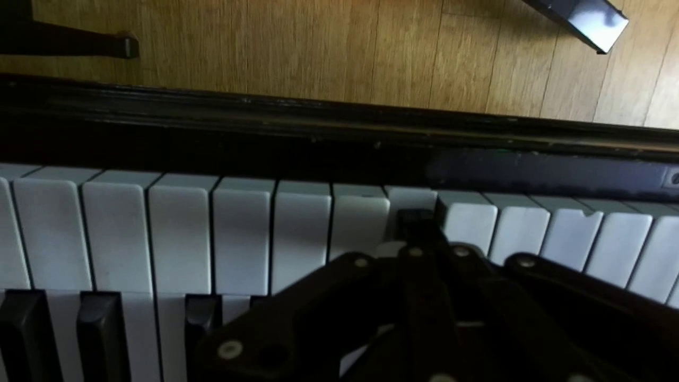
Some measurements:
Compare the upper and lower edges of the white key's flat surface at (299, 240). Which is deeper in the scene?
The lower edge.

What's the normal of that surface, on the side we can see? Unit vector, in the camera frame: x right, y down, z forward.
x=0.08, y=0.34, z=-0.94

